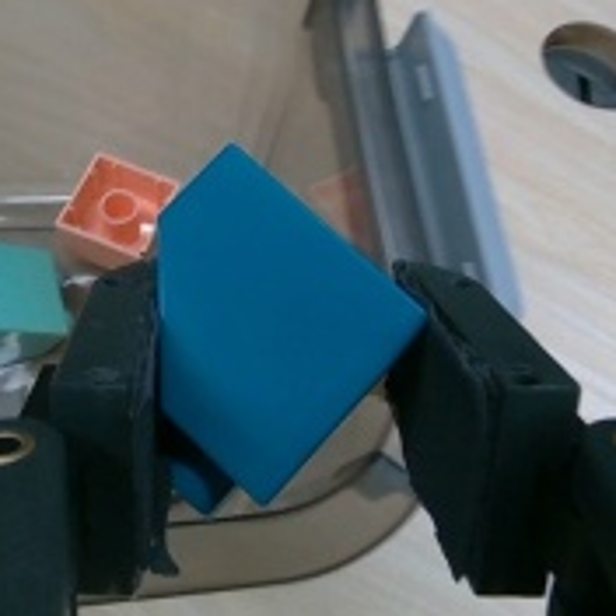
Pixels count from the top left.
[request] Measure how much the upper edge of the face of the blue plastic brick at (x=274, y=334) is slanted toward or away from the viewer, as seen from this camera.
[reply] Away from the viewer by 8°.
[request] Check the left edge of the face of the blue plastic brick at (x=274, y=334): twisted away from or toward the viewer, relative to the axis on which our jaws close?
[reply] Away from the viewer.
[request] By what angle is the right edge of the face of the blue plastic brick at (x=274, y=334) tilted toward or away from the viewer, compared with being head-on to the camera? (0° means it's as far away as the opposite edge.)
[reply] Toward the viewer by 8°.
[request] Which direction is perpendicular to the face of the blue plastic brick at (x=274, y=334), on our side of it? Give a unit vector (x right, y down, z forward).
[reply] (-0.09, -0.18, -0.98)
